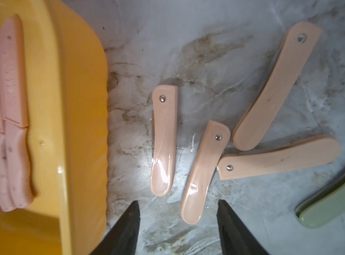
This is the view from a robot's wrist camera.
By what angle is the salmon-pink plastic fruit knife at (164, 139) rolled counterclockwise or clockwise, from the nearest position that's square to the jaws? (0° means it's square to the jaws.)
Clockwise by 2°
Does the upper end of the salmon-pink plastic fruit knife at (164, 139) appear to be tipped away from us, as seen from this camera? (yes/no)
No
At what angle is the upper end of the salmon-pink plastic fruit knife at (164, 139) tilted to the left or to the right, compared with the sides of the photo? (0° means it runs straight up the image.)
To the right by 1°
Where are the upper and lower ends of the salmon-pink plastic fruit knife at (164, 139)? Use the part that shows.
(166, 84) and (163, 196)
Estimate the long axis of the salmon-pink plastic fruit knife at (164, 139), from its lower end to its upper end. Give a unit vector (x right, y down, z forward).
[0.04, -0.97, -0.25]
